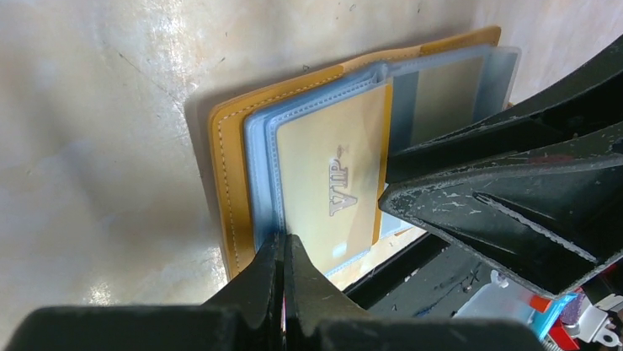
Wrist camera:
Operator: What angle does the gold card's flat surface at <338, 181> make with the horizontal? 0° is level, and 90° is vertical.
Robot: 3 deg
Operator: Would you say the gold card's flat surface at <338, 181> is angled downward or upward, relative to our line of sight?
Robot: Downward
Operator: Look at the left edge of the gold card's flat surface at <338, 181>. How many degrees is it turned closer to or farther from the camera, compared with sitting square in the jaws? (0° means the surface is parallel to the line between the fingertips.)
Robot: Closer to the camera by 35 deg
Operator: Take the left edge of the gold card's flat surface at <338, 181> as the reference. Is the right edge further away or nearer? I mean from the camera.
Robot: Further away
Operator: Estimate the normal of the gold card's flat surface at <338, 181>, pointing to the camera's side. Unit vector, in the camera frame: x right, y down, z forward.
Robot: (0.63, 0.38, -0.68)
